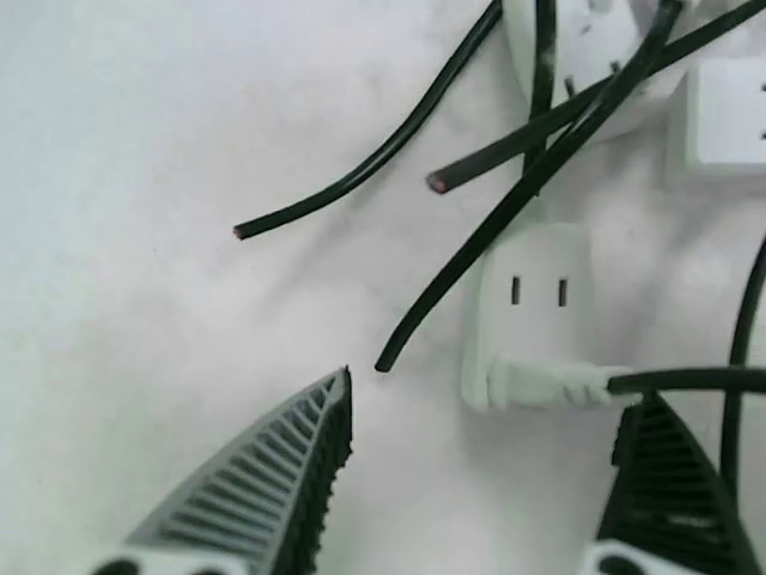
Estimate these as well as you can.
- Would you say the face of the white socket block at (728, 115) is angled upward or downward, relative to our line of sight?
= upward
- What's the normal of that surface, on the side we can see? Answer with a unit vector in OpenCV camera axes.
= (-0.22, -0.15, -0.96)
